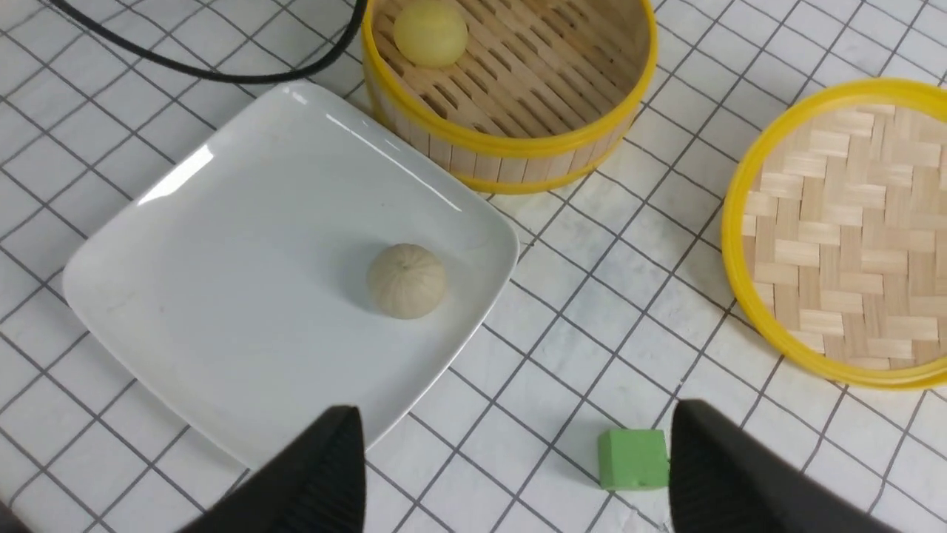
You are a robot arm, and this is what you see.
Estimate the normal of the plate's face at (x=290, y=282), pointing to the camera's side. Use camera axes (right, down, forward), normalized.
x=0.05, y=-0.40, z=-0.92

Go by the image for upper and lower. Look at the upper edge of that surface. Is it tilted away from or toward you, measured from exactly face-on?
Away from me

